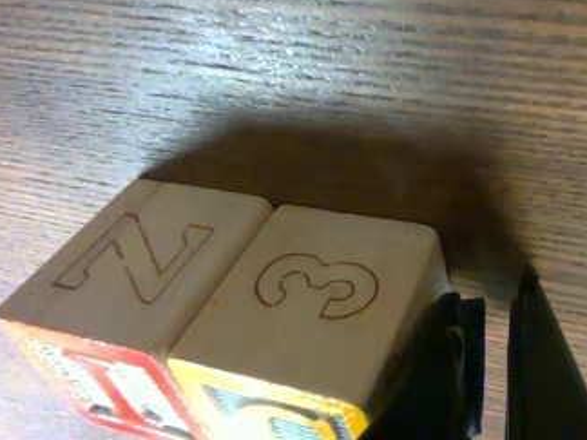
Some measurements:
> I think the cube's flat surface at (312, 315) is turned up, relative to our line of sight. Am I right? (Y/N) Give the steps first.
Normal (right, down, forward): (-0.25, -0.69, -0.67)
Result: Y
